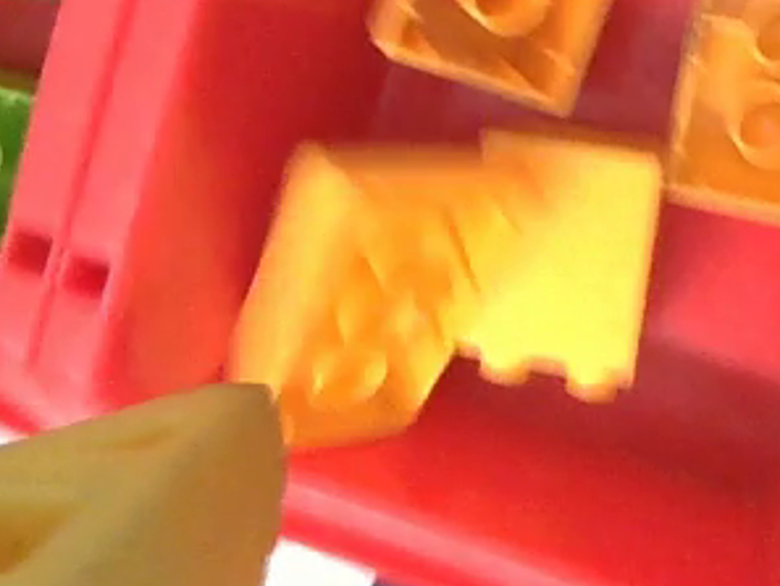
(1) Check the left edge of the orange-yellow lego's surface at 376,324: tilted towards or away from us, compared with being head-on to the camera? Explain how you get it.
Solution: Normal (right, down, forward): x=0.49, y=0.54, z=-0.68
Result: Towards
